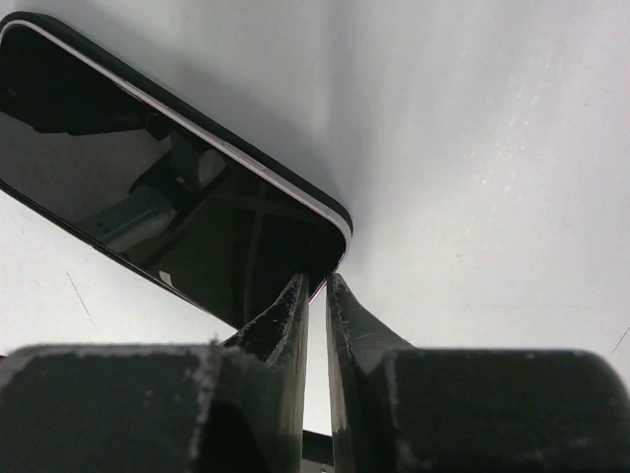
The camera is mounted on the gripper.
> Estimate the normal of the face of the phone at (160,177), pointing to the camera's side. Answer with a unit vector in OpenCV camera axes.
(-0.17, 0.43, -0.89)
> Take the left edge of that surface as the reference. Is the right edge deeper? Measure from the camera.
No
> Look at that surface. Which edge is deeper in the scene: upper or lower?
Lower
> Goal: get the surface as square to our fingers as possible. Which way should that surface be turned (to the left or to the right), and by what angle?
Turn it 11 degrees right
